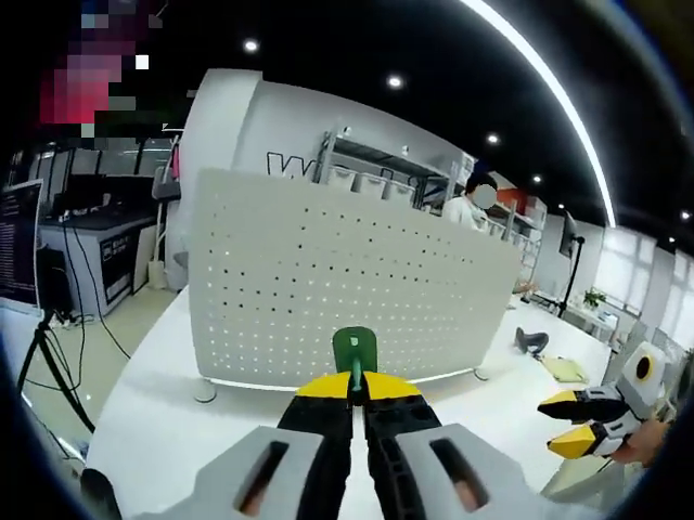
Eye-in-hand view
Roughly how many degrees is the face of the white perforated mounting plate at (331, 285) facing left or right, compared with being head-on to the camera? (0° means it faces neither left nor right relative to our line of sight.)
13 deg right
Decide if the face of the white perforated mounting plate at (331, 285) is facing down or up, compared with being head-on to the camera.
down
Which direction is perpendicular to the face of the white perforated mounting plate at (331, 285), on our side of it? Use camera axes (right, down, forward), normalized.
(0.27, 0.27, -0.93)
